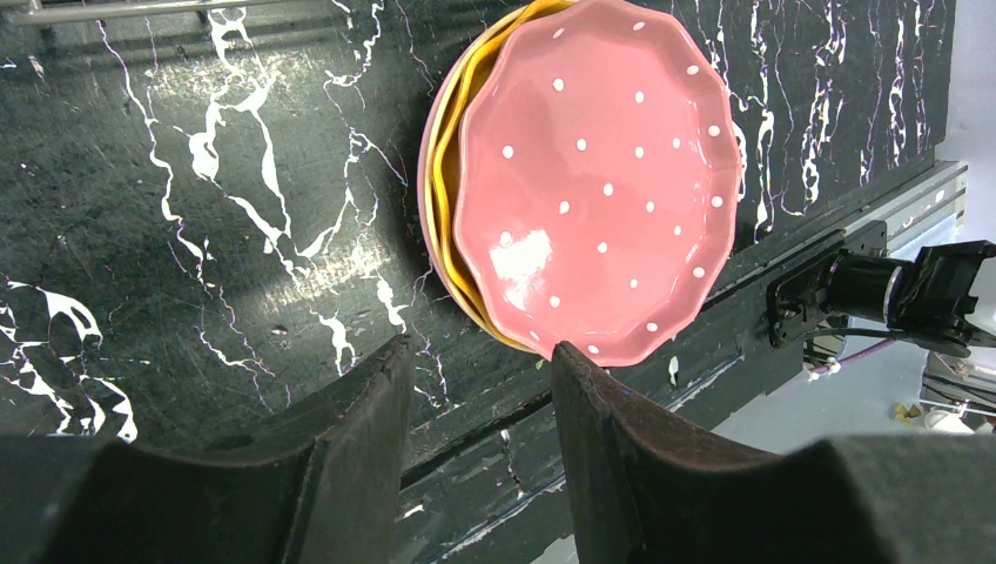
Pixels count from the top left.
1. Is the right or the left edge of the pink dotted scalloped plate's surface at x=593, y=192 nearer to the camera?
left
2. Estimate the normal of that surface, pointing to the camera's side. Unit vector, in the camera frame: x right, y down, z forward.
[0.48, 0.16, -0.86]
